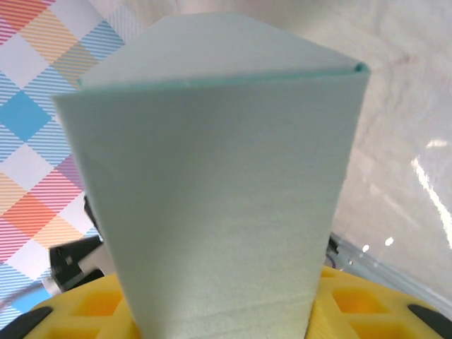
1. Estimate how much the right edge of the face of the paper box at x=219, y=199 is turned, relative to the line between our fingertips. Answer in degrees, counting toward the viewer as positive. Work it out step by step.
Normal (right, down, forward): [0.12, 0.44, -0.89]
Line between the fingertips: [1.00, -0.01, 0.00]
Result: -7
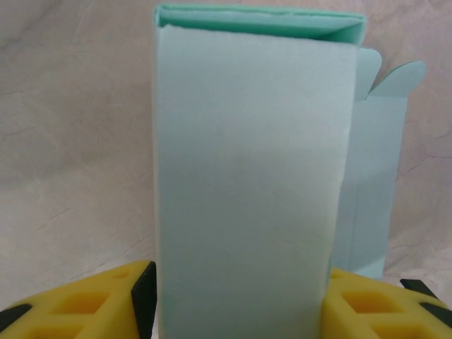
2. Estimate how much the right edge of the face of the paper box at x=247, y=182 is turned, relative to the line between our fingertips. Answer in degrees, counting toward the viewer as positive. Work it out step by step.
Normal (right, down, forward): [0.05, 0.19, -0.98]
Line between the fingertips: [1.00, -0.01, 0.01]
Result: -2
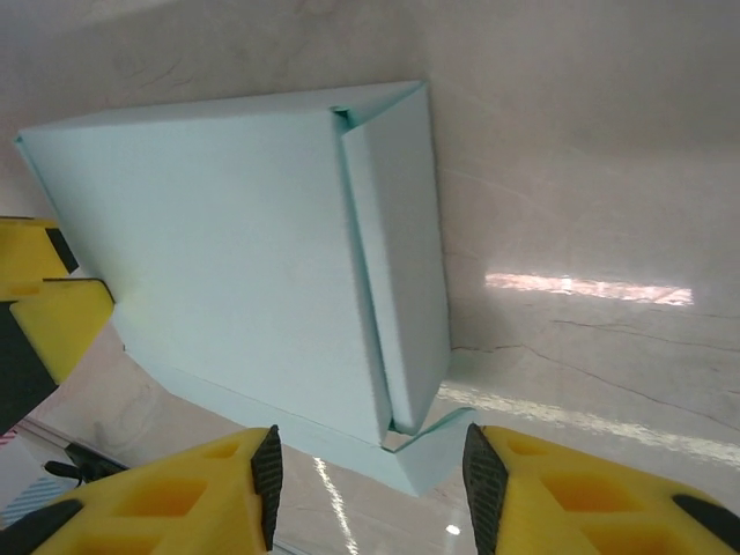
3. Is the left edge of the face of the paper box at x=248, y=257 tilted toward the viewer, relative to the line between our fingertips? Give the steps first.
Normal (right, down, forward): [-0.49, 0.48, -0.73]
Line between the fingertips: [1.00, -0.01, 0.00]
Result: No.
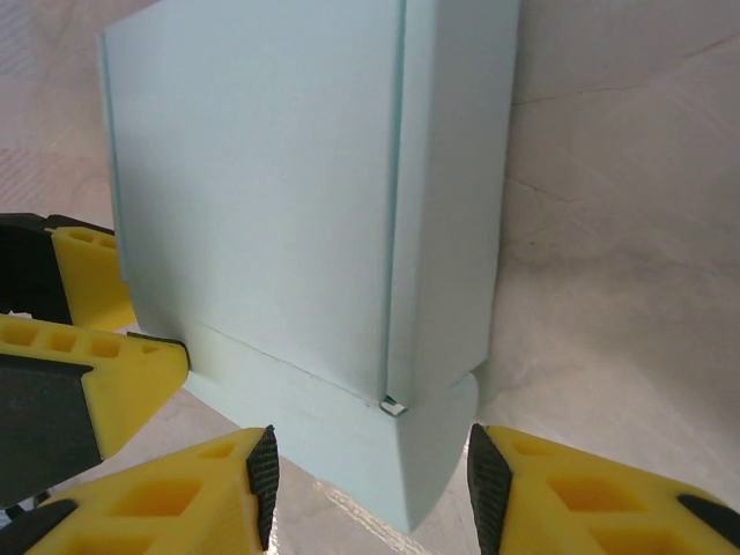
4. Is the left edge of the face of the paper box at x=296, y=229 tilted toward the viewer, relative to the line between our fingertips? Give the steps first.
Normal (right, down, forward): [-0.65, 0.17, -0.74]
Line between the fingertips: [1.00, -0.01, 0.00]
Result: No.
